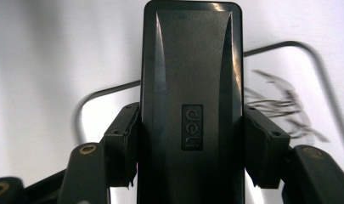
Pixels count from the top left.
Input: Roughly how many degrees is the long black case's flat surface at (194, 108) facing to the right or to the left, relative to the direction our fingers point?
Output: 0 deg
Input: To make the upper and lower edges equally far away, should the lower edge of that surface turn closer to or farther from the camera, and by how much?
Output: turn it farther from the camera by 2 deg
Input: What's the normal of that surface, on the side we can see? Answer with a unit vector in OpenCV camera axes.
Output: (0.02, -0.07, -1.00)
